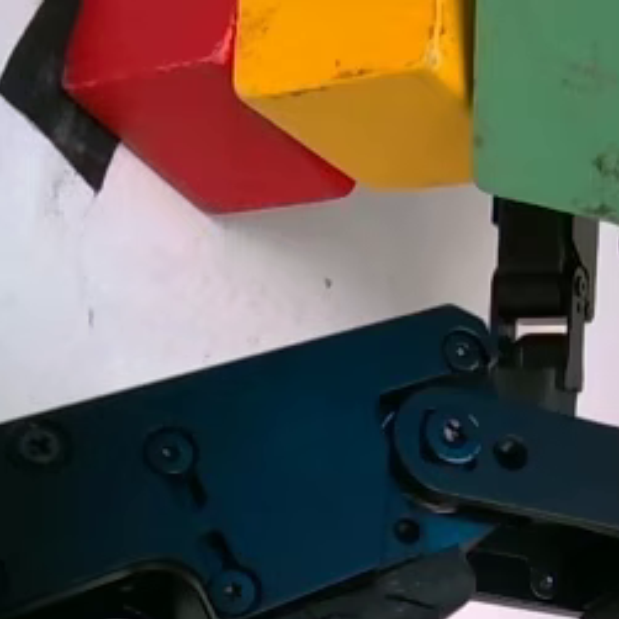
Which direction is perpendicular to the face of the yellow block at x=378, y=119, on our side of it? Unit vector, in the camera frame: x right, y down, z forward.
[-0.09, 0.96, -0.28]

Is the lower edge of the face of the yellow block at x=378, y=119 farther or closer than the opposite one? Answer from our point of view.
Farther

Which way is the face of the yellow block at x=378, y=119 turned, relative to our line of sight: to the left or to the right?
Left

